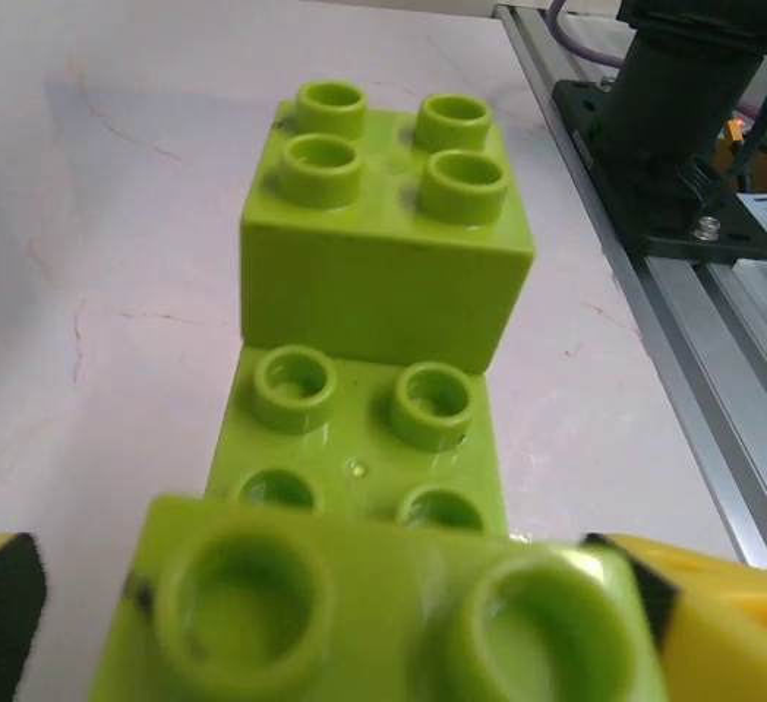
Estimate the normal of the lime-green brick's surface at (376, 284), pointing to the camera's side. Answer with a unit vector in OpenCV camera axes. (-0.02, 0.67, -0.74)
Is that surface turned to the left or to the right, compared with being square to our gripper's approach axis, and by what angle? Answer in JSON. {"direction": "left", "degrees": 8}
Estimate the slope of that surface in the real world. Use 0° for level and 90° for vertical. 86°.
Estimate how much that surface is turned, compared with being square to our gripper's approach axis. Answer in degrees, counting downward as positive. 16
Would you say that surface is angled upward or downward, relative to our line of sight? Down.
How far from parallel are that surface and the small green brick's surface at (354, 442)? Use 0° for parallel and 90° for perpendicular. 82°.
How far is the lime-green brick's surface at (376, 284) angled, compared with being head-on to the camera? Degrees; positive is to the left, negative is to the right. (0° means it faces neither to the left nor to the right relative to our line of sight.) 2
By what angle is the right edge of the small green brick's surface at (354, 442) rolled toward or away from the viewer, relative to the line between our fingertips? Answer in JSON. {"direction": "away", "degrees": 4}
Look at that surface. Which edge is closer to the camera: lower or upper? Lower.
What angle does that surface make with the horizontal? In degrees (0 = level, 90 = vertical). 4°.
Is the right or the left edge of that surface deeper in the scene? Right.
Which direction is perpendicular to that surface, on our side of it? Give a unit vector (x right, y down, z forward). (0.16, -0.64, -0.76)
